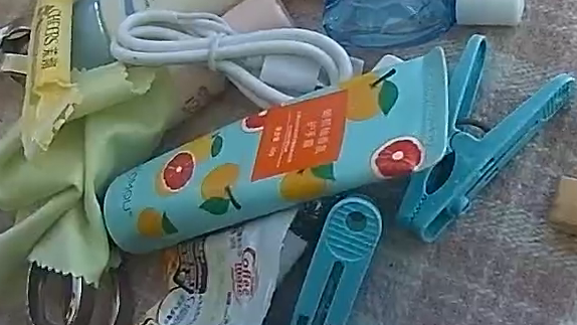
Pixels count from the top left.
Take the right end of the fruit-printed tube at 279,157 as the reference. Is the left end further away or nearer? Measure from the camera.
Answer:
Further away.
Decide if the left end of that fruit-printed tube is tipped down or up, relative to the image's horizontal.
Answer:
Down.
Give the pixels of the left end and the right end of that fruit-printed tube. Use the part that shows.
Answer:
107,229 and 456,98
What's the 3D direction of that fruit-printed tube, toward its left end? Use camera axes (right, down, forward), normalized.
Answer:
(-0.88, 0.30, 0.36)
